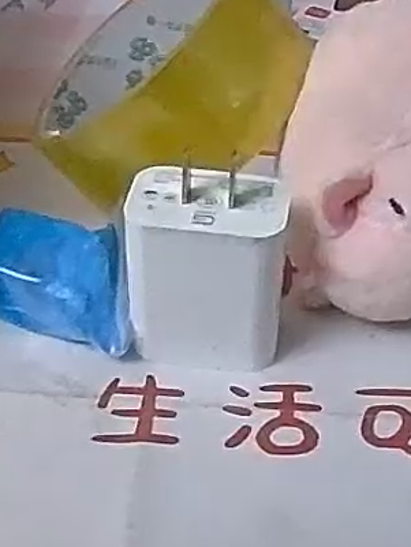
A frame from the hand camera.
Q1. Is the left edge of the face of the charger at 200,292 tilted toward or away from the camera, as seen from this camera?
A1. Away.

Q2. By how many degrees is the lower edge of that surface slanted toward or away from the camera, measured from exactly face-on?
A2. Away by 41°.

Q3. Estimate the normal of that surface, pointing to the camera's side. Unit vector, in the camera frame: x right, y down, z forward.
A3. x=-0.16, y=0.63, z=-0.76

